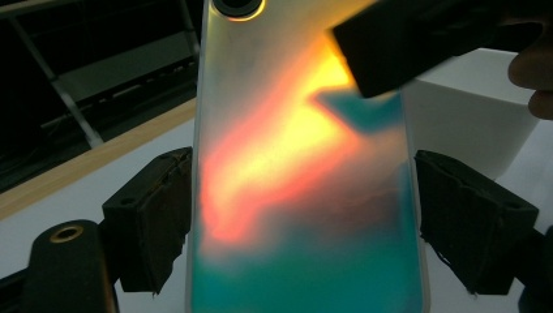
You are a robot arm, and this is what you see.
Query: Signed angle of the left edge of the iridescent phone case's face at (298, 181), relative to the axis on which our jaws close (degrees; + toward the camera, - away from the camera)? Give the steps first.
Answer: Normal (right, down, forward): (-0.02, -0.15, -0.99)
Line between the fingertips: (1.00, 0.00, 0.00)
Result: -1
